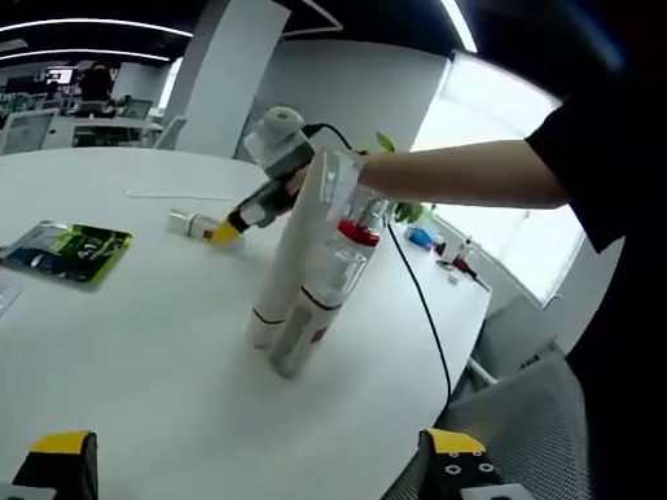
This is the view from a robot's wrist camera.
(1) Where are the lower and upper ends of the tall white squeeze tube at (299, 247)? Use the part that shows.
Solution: (253, 345) and (344, 149)
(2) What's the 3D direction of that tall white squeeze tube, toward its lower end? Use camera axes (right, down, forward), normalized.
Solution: [-0.45, 0.85, 0.26]
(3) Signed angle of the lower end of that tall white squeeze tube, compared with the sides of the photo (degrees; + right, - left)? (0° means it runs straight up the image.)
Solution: -25
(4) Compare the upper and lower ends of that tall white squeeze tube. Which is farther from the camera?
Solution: lower
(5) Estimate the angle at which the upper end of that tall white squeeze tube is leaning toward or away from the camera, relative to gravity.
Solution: away by 3 degrees
